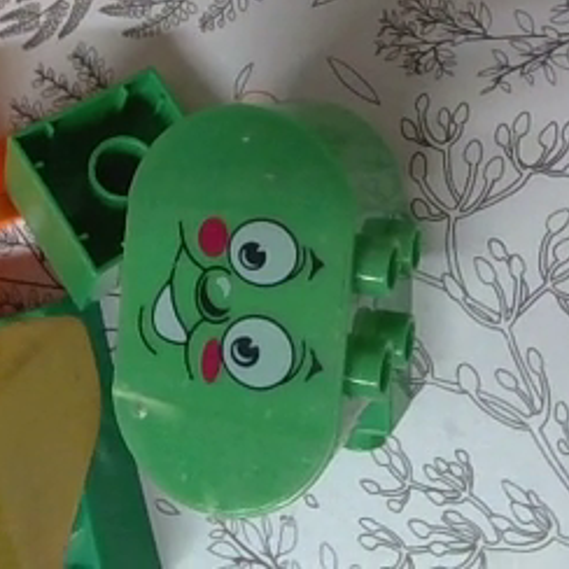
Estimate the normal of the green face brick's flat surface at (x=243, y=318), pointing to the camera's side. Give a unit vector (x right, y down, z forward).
(-0.35, 0.23, -0.91)
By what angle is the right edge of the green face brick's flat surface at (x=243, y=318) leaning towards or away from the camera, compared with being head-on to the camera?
23° towards
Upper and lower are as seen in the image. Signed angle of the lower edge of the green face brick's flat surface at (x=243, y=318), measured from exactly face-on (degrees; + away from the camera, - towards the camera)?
16
